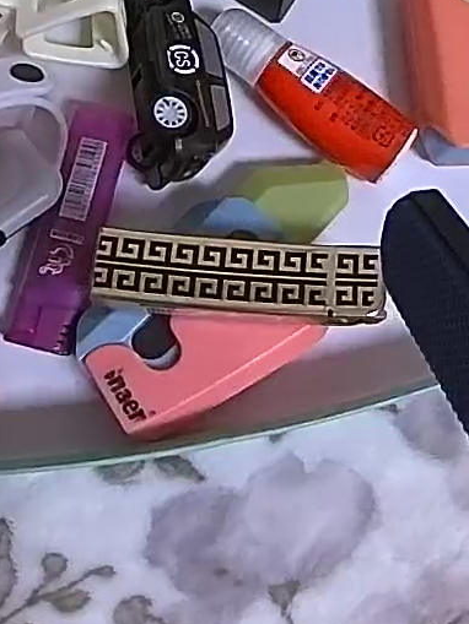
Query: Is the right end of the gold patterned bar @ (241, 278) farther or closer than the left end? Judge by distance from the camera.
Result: farther
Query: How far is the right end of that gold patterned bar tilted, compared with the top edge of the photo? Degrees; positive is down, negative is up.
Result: 5
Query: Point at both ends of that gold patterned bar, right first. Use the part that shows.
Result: (388, 287) and (93, 262)
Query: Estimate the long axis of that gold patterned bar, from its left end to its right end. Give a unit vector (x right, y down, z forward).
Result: [0.99, 0.10, 0.14]
